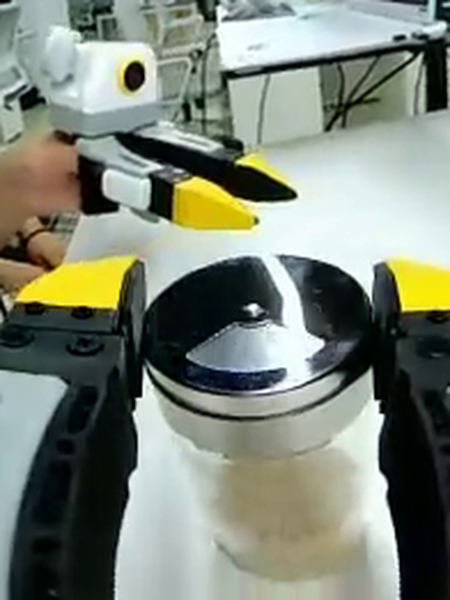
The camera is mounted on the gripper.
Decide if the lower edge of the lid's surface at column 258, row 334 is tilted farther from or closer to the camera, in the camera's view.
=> closer to the camera
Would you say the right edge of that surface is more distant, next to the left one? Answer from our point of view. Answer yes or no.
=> no
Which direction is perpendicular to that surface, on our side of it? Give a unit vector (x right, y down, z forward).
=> (-0.15, -0.70, -0.70)
